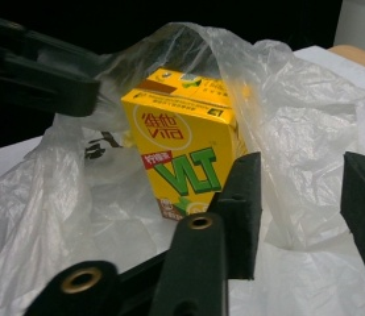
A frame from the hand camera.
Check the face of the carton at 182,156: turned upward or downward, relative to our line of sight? down
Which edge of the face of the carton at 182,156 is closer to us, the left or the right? right
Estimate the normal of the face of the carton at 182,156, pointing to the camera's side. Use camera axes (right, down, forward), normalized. x=-0.43, y=0.65, z=-0.62
